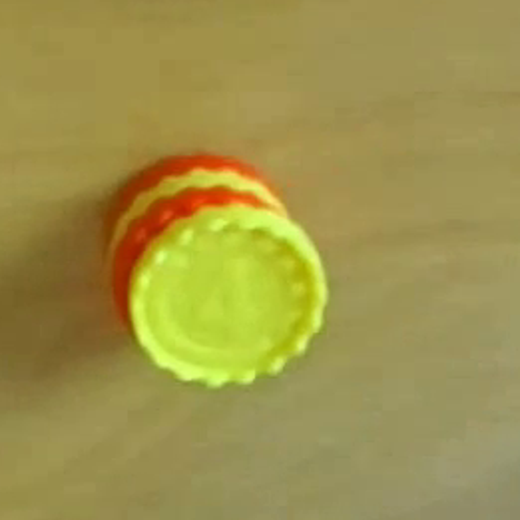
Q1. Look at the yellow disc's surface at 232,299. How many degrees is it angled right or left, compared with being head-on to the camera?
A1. right by 7 degrees

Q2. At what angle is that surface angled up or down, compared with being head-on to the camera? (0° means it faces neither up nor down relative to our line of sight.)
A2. down by 28 degrees

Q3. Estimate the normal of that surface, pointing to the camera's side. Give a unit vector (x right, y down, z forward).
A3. [0.12, 0.45, -0.89]

